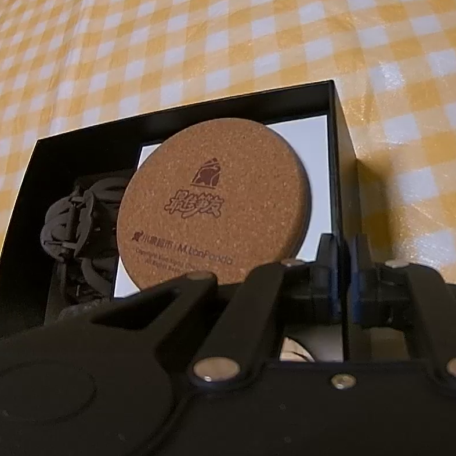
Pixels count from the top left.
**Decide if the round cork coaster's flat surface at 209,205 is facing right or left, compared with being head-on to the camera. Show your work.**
Normal (right, down, forward): [-0.40, -0.40, -0.82]
Result: Left.

